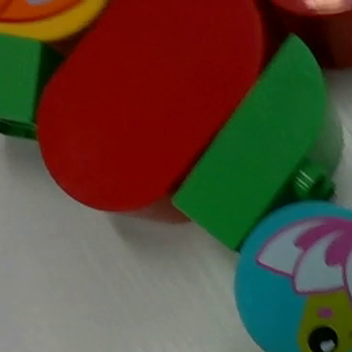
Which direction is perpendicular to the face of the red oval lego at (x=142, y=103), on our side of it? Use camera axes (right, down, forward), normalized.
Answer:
[-0.39, -0.15, -0.91]
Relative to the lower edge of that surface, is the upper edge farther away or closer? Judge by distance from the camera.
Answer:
farther away
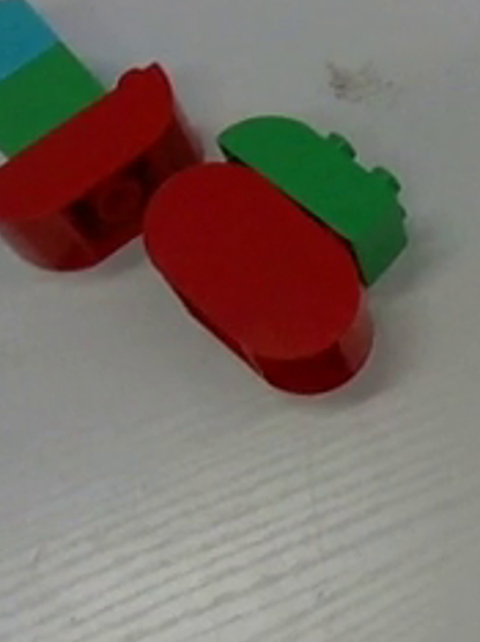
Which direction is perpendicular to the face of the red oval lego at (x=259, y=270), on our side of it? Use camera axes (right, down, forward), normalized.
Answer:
[-0.19, -0.36, -0.91]
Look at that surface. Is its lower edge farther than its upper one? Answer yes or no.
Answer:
no
